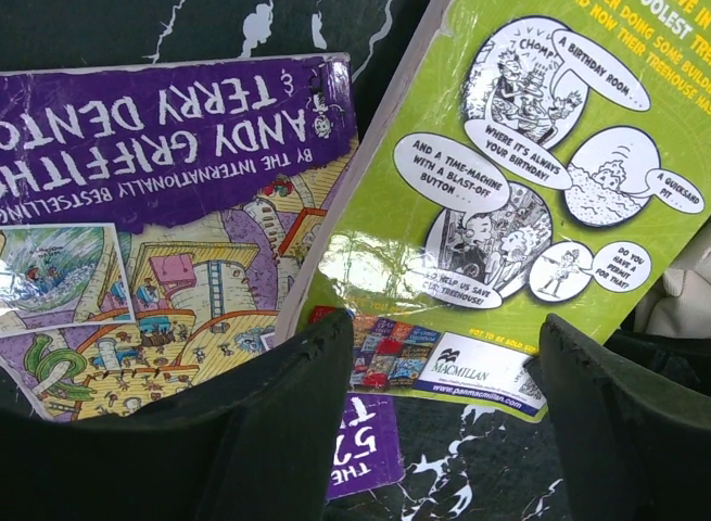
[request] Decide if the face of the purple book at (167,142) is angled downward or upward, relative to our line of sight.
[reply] downward
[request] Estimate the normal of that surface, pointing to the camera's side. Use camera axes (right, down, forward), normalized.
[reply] [0.09, 0.44, -0.89]
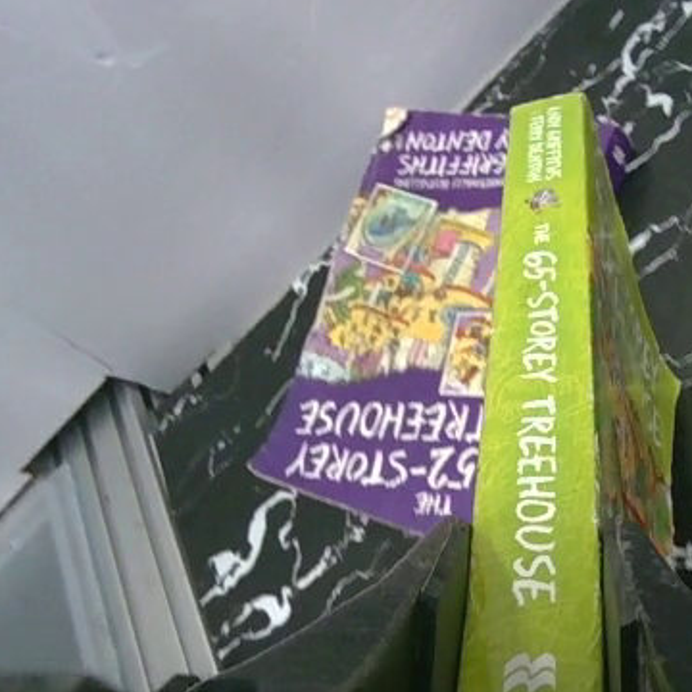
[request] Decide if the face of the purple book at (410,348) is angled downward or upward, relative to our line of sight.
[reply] upward
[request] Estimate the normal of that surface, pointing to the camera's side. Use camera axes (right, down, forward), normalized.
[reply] [-0.65, -0.35, -0.68]
